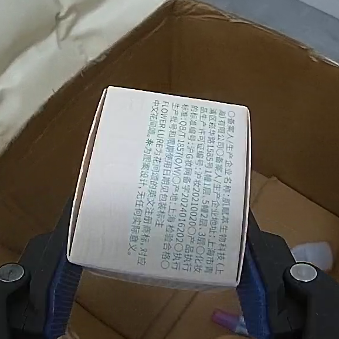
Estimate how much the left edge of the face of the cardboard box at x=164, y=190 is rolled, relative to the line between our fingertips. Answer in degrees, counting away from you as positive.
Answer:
-2
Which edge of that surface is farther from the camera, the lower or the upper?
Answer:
the upper edge
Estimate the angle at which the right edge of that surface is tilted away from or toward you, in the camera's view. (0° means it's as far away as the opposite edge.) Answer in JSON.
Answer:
{"direction": "away", "degrees": 4}
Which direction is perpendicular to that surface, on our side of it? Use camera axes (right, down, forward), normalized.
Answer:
x=0.09, y=-0.34, z=-0.93
